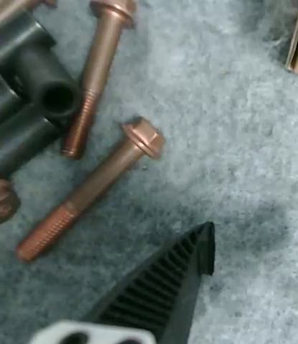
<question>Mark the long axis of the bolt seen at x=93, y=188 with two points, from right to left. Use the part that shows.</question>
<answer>x=154, y=128 and x=21, y=259</answer>
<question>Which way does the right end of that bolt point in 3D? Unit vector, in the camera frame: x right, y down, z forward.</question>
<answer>x=0.69, y=-0.72, z=-0.12</answer>
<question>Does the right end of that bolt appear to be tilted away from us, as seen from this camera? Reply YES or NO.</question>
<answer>NO</answer>
